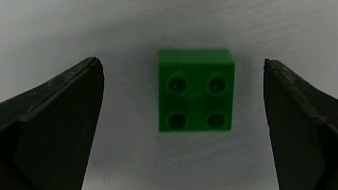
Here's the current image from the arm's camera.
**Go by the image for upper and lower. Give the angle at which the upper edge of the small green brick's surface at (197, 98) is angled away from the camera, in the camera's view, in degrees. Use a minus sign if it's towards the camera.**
-25

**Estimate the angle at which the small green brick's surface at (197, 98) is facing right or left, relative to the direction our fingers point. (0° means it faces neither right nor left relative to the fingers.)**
9 deg right.

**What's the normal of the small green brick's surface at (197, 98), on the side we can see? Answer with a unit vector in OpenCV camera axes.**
(0.05, 0.41, -0.91)

